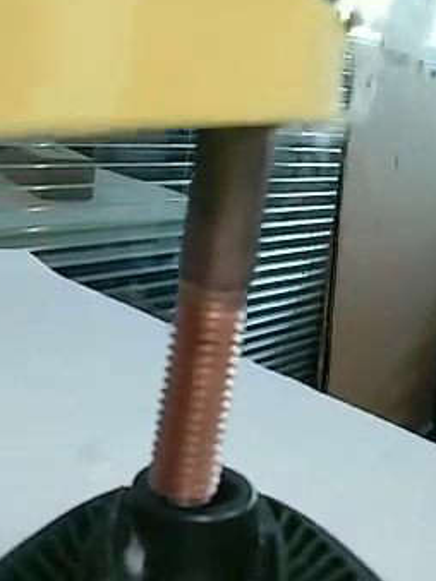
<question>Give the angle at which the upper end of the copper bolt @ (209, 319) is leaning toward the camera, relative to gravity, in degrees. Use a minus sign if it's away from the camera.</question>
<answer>-11</answer>
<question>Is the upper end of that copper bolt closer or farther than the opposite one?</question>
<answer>closer</answer>
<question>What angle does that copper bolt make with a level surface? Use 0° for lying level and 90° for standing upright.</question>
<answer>79 degrees</answer>
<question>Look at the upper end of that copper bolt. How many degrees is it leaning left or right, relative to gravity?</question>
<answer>1 degree right</answer>
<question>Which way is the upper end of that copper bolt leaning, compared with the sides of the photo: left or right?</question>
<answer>right</answer>
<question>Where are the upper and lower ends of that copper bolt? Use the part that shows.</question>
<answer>(240, 124) and (179, 505)</answer>
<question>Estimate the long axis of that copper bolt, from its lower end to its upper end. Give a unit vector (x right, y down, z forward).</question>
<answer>(0.16, -0.98, -0.11)</answer>
